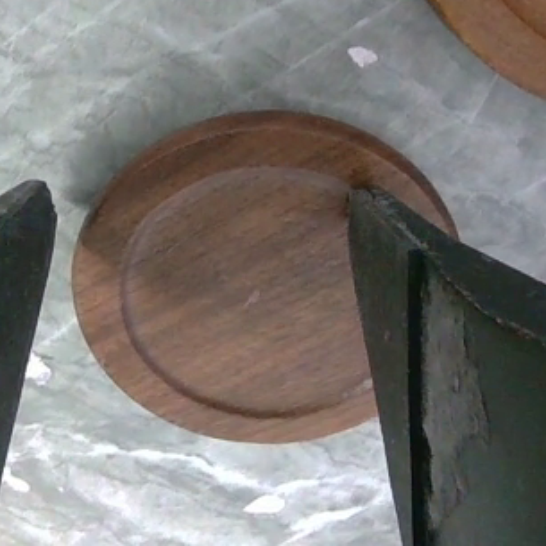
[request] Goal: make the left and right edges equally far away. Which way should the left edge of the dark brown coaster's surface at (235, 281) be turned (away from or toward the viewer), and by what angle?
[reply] 0°
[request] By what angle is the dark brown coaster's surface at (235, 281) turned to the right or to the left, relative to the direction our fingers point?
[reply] 0°
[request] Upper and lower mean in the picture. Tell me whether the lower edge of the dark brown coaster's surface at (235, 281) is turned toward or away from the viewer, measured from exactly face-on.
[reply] away
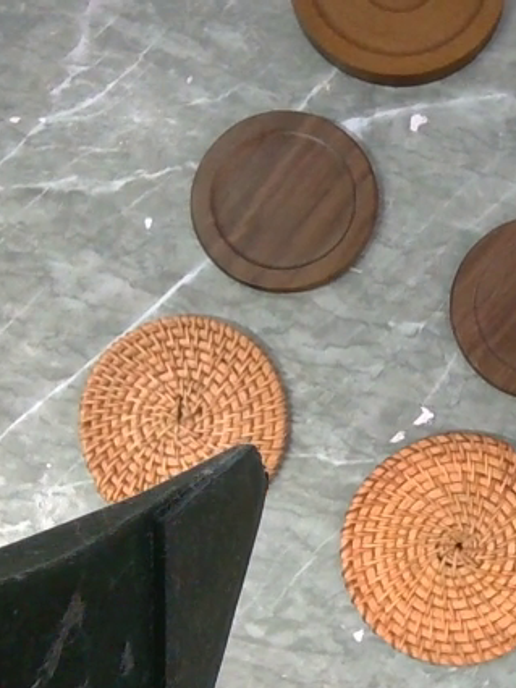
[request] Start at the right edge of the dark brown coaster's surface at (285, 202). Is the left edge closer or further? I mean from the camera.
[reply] further
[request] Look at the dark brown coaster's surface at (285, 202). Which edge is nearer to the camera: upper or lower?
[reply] lower
